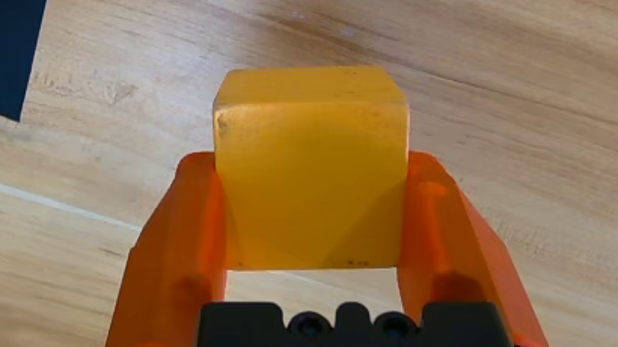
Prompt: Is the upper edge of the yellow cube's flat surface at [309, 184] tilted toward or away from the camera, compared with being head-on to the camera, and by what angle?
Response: Toward the camera by 28 deg.

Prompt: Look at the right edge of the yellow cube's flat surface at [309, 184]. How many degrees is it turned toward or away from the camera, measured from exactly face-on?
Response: 0 deg.

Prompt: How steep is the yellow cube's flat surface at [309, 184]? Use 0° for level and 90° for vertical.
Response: 5 deg.

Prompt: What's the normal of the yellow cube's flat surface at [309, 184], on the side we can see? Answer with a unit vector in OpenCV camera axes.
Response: [0.00, 0.45, -0.89]

